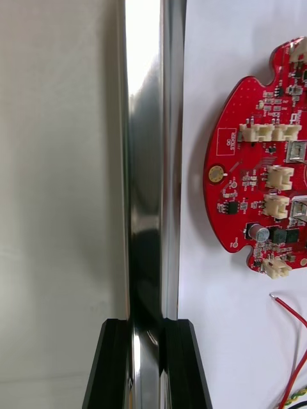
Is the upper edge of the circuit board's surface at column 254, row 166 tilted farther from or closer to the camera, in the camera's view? Closer to the camera
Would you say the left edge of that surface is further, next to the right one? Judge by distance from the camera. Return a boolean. False
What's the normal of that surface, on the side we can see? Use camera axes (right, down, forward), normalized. x=0.17, y=0.26, z=-0.95
